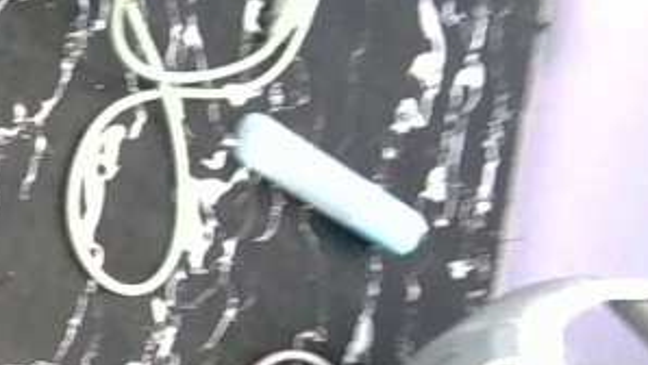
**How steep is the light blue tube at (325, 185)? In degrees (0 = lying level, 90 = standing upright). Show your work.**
Ends: left (236, 128); right (418, 244)
Axis, right to left (right, down, forward): x=-0.63, y=-0.42, z=-0.65
Up: x=0.81, y=-0.14, z=-0.58
Result: 4 degrees.

